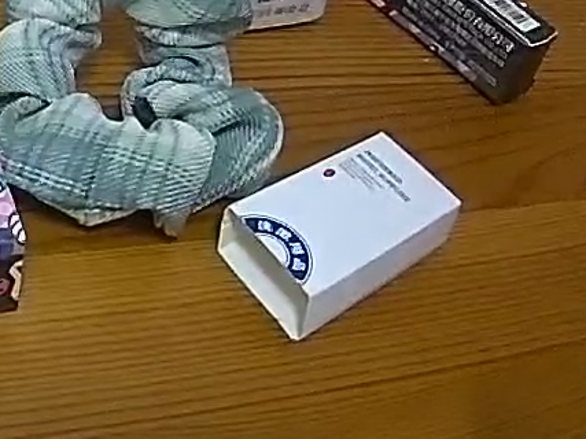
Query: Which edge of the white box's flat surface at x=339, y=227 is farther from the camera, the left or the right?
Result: Right
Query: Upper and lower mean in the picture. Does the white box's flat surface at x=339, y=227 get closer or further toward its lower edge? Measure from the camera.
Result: Closer
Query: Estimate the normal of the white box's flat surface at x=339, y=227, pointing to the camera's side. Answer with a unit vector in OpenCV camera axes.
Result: x=0.29, y=-0.66, z=-0.69
